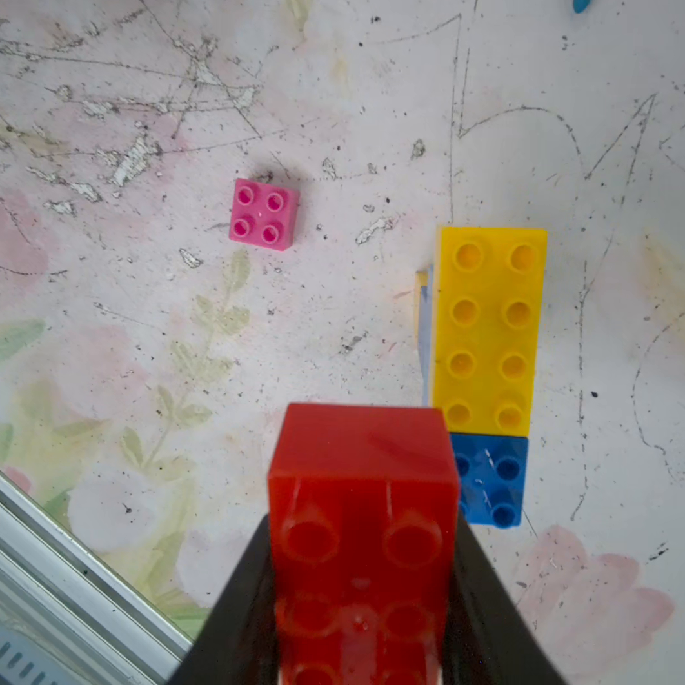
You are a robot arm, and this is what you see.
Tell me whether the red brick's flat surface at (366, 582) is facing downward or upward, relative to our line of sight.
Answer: Downward
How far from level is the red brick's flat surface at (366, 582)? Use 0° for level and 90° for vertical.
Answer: 2 degrees
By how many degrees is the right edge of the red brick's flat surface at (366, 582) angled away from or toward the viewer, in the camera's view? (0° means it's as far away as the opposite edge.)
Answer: 2 degrees toward the viewer
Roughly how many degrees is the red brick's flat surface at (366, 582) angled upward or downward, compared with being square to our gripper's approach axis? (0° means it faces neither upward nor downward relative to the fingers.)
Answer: 17 degrees upward
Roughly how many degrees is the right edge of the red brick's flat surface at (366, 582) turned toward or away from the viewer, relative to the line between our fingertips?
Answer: 3 degrees toward the viewer
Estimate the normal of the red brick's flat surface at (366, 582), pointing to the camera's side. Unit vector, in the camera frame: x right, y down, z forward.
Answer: (-0.08, 0.28, -0.96)
